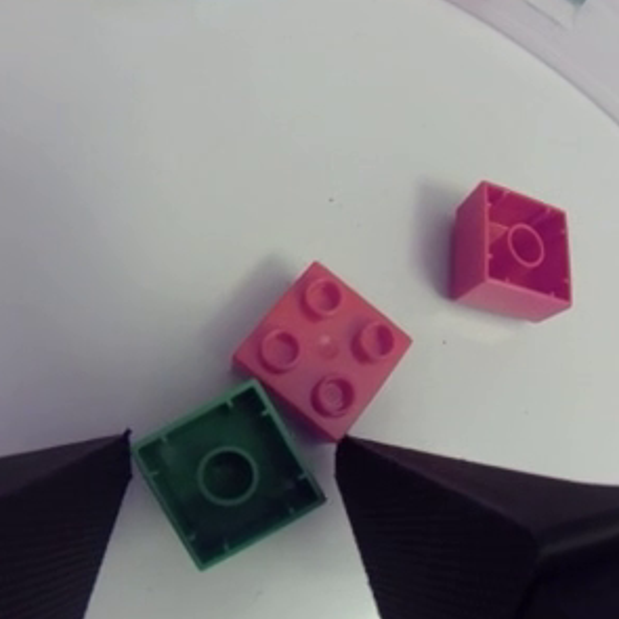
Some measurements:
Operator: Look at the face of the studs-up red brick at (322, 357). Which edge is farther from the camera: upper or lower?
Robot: upper
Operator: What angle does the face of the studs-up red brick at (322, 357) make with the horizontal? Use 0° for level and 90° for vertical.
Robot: 1°
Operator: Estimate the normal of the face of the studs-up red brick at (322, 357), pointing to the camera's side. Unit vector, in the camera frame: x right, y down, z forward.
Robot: (0.17, -0.27, -0.95)
